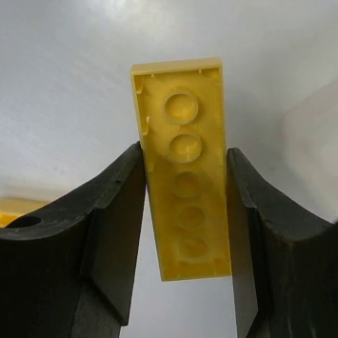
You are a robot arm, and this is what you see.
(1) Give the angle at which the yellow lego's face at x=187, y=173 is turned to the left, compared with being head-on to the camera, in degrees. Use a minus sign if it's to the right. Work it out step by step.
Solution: Normal (right, down, forward): [-0.04, 0.42, -0.91]
Result: 0
